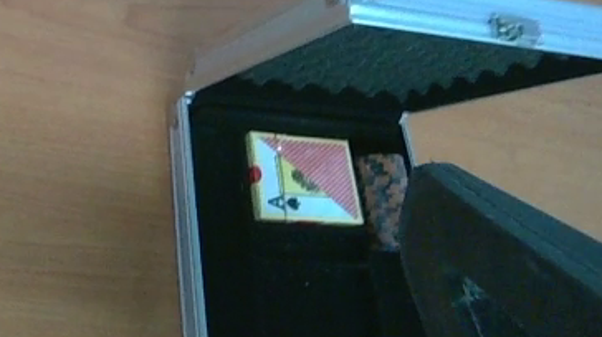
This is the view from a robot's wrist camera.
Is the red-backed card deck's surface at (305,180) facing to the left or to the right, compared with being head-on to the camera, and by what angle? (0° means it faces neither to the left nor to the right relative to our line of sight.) Right by 35 degrees.
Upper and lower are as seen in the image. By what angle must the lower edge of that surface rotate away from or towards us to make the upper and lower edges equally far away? Turn it away from us by 17 degrees.
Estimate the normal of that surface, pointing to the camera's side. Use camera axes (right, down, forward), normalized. (0.55, -0.26, -0.80)
